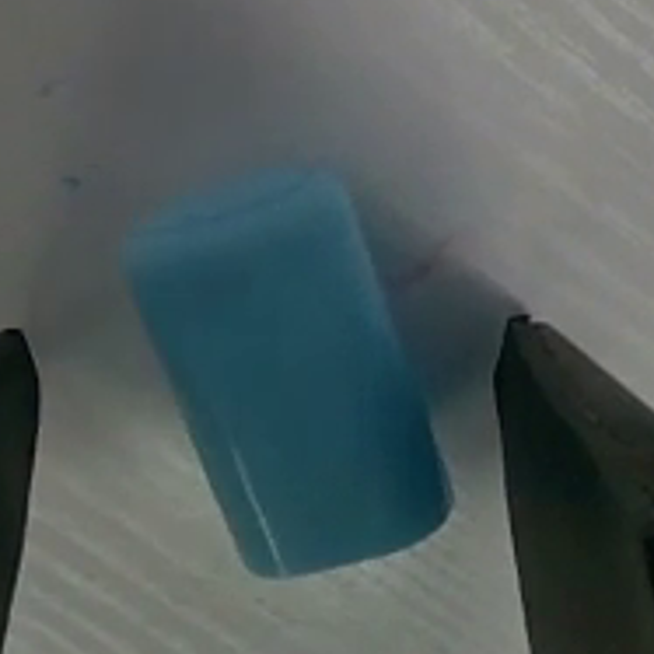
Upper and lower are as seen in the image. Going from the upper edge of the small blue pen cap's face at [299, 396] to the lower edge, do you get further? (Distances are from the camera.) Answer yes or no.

yes

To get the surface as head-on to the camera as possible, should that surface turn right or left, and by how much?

turn it right by 6 degrees

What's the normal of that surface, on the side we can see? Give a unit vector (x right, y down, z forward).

[-0.07, 0.36, -0.93]

